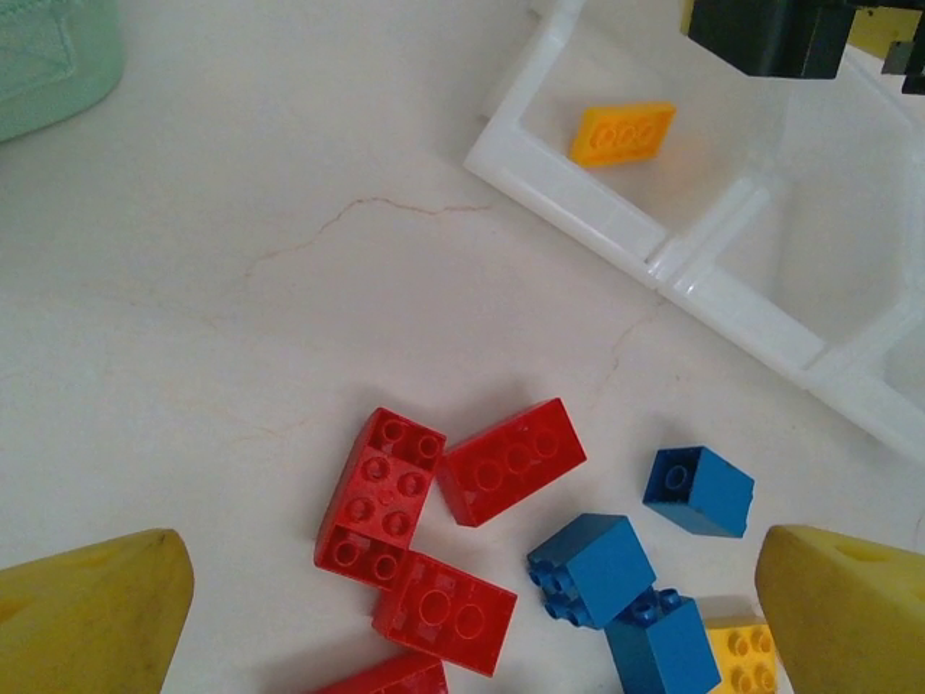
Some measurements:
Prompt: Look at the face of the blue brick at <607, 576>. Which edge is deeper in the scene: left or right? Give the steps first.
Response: Normal (right, down, forward): (0.41, -0.23, -0.89)
Result: Right

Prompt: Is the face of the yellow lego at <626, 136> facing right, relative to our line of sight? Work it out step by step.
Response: Normal (right, down, forward): (0.52, 0.59, -0.61)
Result: Yes

